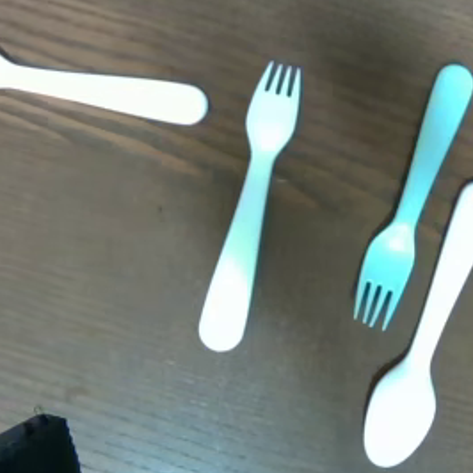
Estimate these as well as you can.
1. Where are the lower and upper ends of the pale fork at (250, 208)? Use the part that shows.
(216, 351) and (285, 64)
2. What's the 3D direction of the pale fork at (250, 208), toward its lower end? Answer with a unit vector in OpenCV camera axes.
x=-0.23, y=0.96, z=-0.16
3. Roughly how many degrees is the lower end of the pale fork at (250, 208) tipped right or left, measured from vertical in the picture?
Left by 14°.
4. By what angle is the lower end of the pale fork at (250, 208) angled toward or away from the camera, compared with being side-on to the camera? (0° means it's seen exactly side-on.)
Toward by 13°.
